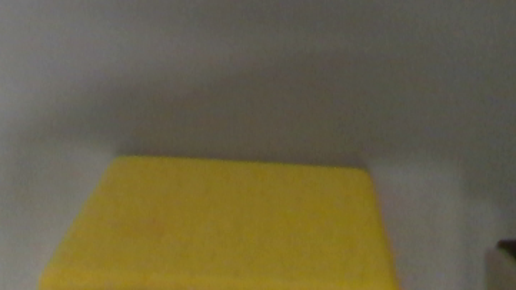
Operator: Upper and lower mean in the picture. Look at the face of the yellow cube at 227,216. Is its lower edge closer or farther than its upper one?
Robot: Closer
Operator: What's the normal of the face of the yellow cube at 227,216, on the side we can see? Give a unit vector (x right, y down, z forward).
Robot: x=0.02, y=-0.93, z=-0.36
